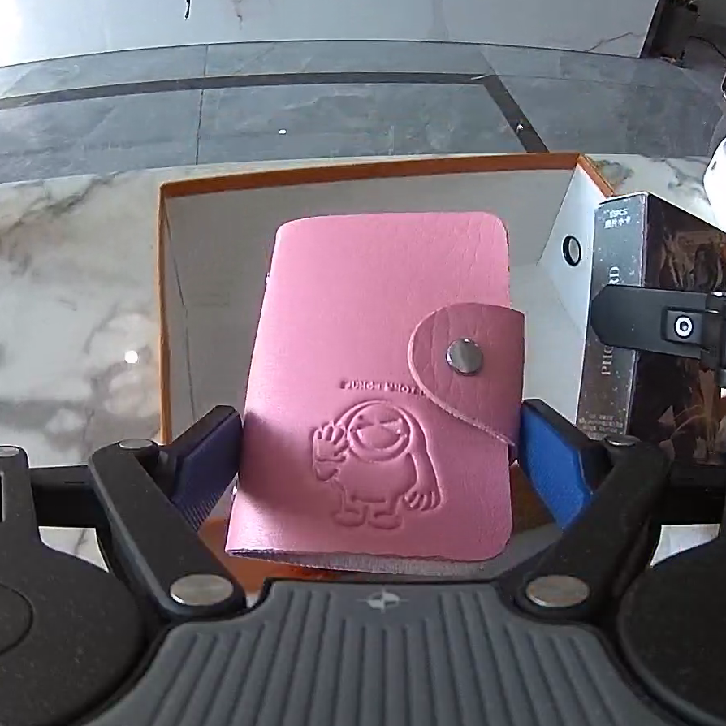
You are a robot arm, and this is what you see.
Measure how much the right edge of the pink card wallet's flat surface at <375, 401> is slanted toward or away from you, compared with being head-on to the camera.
6° toward me
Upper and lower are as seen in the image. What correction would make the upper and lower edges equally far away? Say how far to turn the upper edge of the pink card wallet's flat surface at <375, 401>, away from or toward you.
turn it 19° toward me
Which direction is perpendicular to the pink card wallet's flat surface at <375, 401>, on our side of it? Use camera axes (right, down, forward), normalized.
x=-0.11, y=-0.38, z=-0.92
